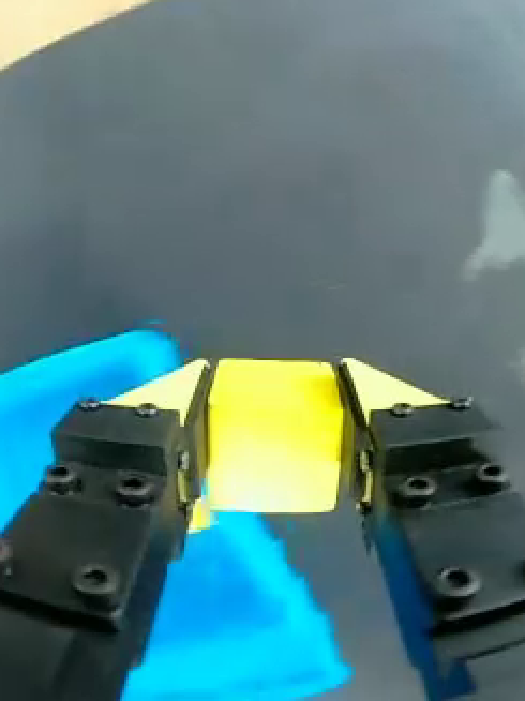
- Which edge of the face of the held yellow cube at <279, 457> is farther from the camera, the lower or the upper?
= Lower.
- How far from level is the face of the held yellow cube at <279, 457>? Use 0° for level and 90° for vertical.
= 14 deg.
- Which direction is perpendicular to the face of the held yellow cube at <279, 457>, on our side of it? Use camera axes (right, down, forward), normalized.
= (-0.06, 0.30, -0.95)
